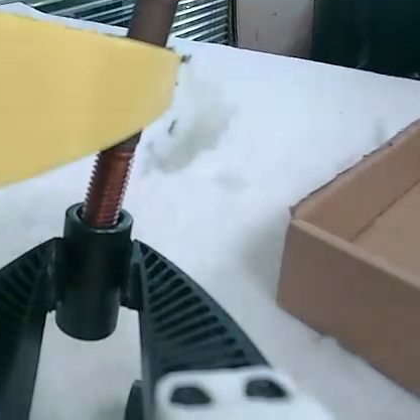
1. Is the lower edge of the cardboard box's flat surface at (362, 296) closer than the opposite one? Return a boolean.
false
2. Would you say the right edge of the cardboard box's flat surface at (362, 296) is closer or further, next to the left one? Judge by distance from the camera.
closer
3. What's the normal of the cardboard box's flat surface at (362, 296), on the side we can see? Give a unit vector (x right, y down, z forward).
[-0.65, 0.45, -0.61]
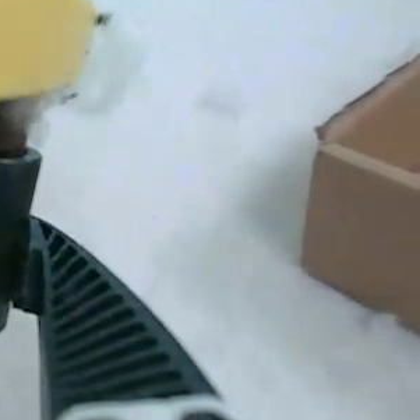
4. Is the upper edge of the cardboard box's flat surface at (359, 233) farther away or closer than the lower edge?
closer
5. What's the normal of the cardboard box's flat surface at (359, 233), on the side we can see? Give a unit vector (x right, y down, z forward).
[-0.63, 0.51, -0.58]
